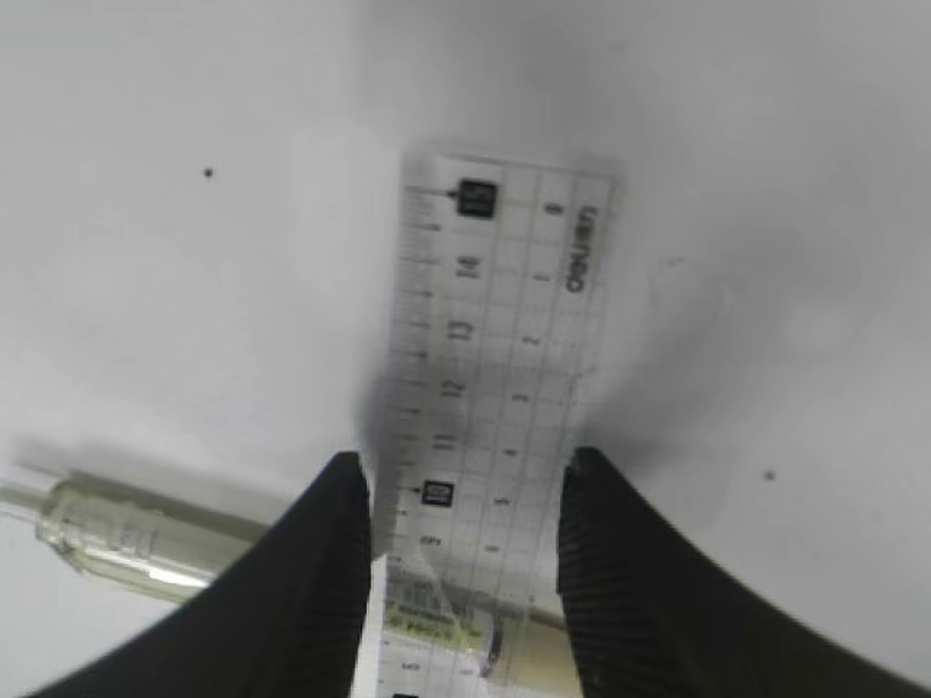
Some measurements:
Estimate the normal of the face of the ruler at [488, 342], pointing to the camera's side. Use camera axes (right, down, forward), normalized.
x=-0.05, y=0.57, z=-0.82
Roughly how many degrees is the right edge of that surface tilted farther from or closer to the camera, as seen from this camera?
1 deg closer
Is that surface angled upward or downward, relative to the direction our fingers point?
down
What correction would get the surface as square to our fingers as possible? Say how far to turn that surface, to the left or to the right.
turn it 4 deg right
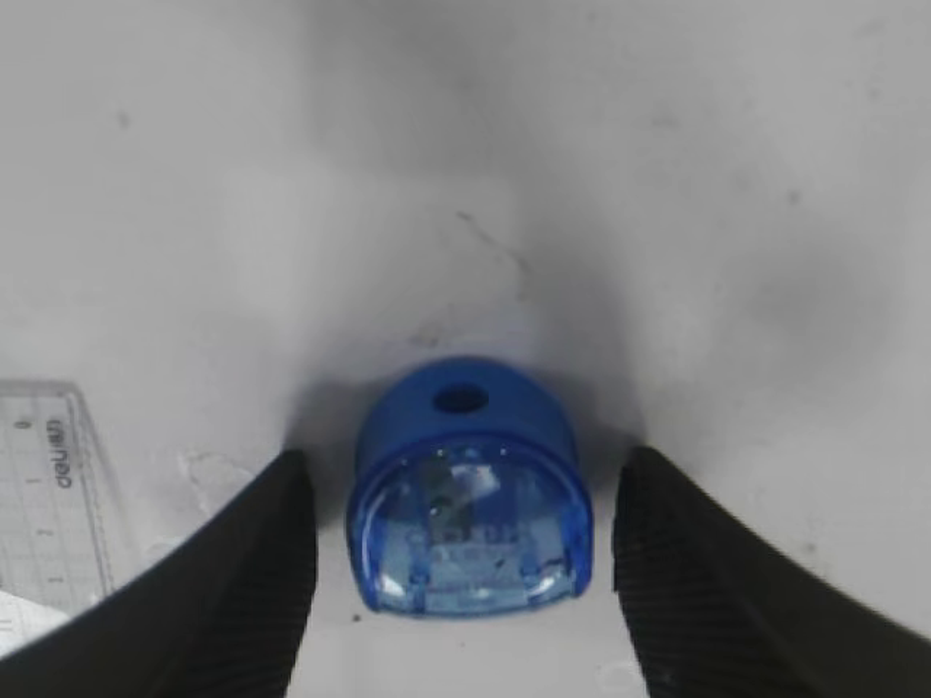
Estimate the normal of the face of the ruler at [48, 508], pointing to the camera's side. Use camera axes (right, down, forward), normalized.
x=0.08, y=0.50, z=-0.87
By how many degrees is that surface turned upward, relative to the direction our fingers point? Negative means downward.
-3
